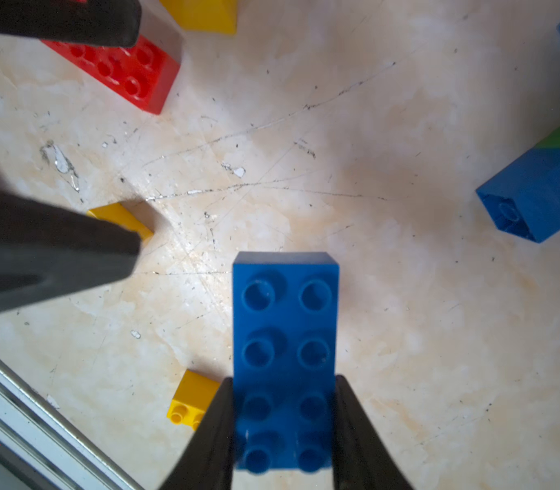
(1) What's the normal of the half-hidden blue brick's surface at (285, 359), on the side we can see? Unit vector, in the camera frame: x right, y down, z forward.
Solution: x=0.02, y=0.09, z=-1.00
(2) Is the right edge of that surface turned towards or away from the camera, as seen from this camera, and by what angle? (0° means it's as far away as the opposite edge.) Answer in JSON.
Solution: {"direction": "away", "degrees": 2}
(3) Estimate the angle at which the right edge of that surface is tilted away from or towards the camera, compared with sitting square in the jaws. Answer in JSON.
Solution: {"direction": "none", "degrees": 0}
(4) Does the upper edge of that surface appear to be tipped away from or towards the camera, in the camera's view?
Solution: Towards
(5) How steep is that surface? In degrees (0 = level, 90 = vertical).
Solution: 11°
